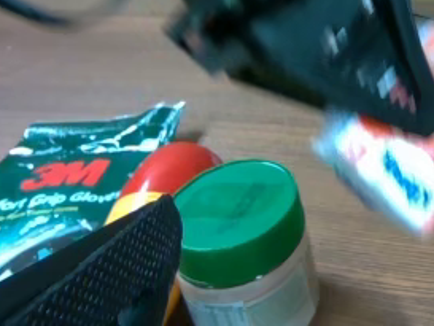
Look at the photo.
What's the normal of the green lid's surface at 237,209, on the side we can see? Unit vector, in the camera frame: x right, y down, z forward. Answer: x=-0.31, y=-0.73, z=-0.61
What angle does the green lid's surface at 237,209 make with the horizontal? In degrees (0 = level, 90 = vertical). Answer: 6 degrees
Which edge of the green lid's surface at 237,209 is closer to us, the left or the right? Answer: Right
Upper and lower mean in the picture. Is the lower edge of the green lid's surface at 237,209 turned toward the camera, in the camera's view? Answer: Yes
